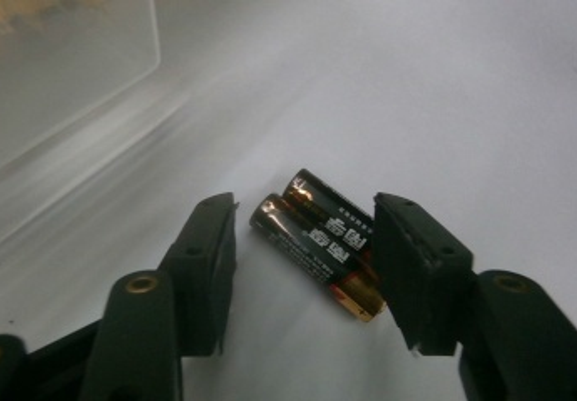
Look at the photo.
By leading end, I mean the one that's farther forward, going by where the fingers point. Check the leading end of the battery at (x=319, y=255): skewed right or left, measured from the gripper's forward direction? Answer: Left
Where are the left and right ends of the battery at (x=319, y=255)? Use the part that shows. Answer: (x=261, y=204) and (x=382, y=310)
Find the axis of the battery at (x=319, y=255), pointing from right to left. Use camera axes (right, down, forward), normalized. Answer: (-0.75, -0.64, 0.16)
